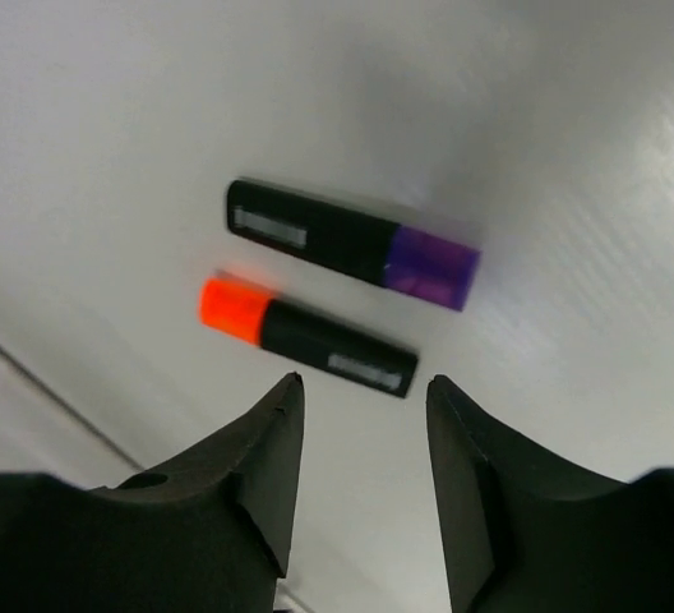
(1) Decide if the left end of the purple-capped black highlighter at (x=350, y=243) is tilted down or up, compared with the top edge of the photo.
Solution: Up.
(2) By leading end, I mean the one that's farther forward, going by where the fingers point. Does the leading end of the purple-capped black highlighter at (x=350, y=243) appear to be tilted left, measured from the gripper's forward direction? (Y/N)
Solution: Y
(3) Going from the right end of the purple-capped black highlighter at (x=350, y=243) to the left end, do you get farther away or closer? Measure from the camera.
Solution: Farther away.
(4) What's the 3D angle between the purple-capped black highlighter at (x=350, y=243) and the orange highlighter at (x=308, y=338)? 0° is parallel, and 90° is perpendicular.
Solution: 6°.
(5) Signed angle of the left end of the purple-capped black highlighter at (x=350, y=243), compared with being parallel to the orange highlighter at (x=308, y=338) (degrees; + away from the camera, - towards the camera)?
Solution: 5
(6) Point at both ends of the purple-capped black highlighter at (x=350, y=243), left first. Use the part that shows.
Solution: (x=224, y=203) and (x=471, y=283)
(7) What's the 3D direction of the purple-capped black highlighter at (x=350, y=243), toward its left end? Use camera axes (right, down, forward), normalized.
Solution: (-0.90, -0.32, 0.30)
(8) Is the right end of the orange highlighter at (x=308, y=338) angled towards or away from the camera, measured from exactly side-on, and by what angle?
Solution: 14° towards the camera.
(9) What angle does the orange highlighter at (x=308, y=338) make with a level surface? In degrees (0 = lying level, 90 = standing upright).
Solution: 0°.
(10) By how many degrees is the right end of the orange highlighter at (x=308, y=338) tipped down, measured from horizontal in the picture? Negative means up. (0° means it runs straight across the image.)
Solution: 22
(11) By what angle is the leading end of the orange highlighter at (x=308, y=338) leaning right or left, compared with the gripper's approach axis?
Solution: 68° left.
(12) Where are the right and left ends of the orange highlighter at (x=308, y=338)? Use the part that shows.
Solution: (x=412, y=380) and (x=200, y=294)
